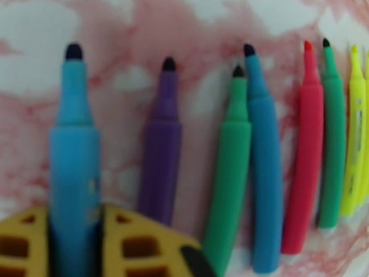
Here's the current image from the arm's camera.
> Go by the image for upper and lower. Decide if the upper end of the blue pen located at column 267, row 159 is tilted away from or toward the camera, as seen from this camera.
toward
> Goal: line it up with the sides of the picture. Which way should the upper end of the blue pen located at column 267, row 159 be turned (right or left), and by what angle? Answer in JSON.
{"turn": "right", "degrees": 4}
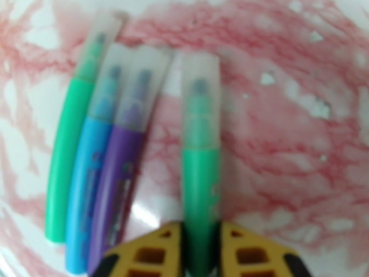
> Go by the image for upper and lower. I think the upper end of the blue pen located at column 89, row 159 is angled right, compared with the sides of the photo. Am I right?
yes
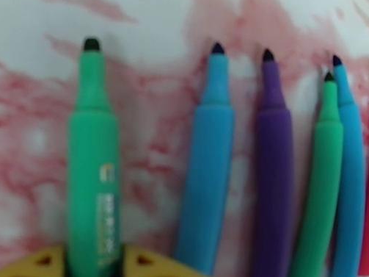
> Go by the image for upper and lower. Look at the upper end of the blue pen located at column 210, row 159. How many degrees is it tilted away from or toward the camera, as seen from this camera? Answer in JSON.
{"direction": "away", "degrees": 7}
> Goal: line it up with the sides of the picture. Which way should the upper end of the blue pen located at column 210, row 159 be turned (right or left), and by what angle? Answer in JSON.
{"turn": "left", "degrees": 6}
